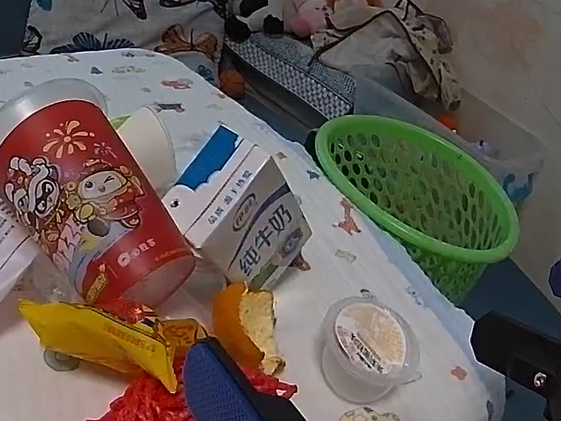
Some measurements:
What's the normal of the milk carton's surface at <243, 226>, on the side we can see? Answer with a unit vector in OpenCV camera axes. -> x=0.75, y=0.47, z=-0.45
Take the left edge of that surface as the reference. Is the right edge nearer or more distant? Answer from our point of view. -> more distant
